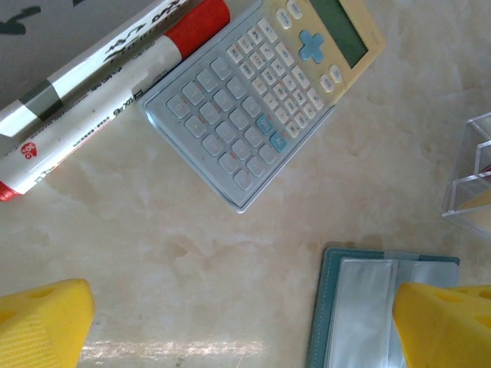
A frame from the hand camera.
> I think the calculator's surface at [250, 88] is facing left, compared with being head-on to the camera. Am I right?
No.
